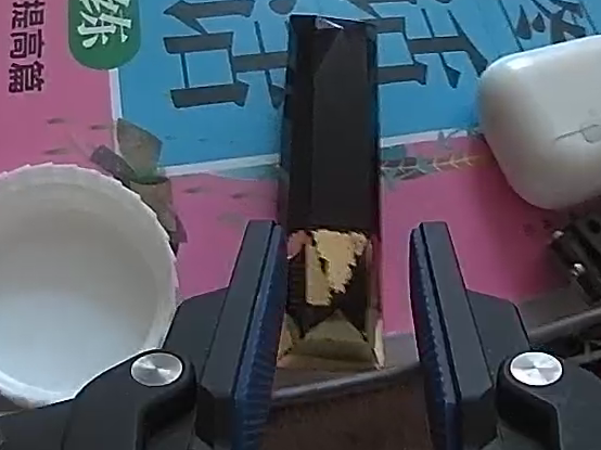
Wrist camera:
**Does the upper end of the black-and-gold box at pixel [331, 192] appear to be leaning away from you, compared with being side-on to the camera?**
Yep.

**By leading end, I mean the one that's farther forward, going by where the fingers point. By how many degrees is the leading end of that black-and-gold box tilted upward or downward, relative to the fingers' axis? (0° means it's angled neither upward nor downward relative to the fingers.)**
40° upward.

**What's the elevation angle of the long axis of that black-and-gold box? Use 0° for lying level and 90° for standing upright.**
1°.

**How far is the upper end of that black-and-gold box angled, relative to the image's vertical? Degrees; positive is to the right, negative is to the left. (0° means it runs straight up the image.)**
-1

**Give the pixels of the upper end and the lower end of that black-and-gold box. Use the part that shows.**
[329, 15] and [335, 369]

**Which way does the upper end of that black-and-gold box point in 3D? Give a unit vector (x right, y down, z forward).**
[0.00, -0.93, 0.36]

